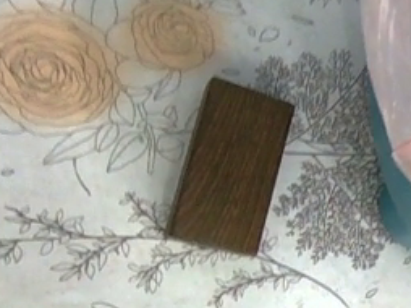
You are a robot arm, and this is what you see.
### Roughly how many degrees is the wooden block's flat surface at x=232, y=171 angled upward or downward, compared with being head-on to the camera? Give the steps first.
Normal (right, down, forward): (0.14, -0.15, -0.98)
Result: upward by 8 degrees

